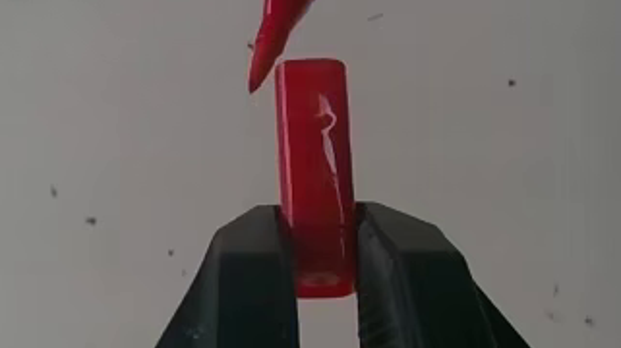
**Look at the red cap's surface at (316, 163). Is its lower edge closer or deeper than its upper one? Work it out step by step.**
Normal (right, down, forward): [0.01, -0.36, -0.93]
Result: closer

